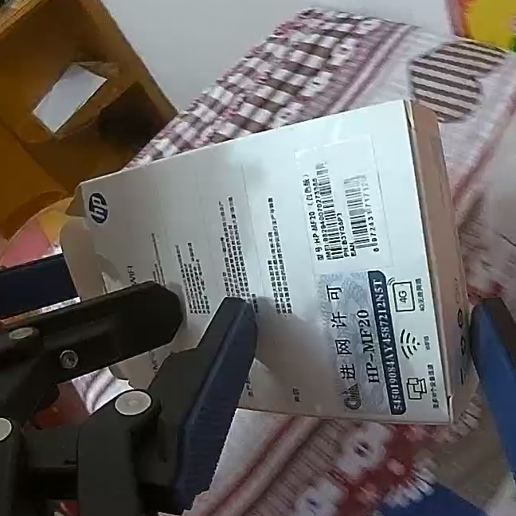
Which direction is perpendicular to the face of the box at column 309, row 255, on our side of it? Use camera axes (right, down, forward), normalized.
x=-0.59, y=0.12, z=-0.80
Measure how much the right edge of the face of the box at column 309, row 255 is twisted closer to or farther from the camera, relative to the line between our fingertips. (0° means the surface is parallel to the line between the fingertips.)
Closer by 24°
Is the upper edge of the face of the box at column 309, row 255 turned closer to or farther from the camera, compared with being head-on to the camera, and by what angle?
Closer by 8°
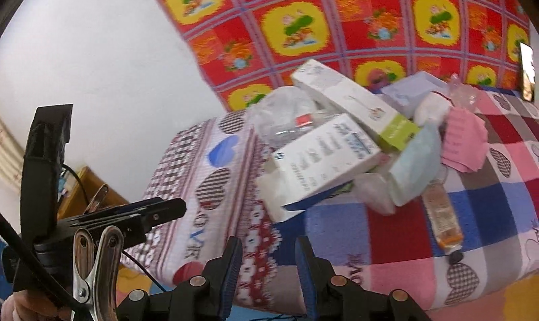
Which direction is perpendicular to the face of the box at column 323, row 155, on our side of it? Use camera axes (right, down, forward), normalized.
x=-0.39, y=-0.46, z=-0.80
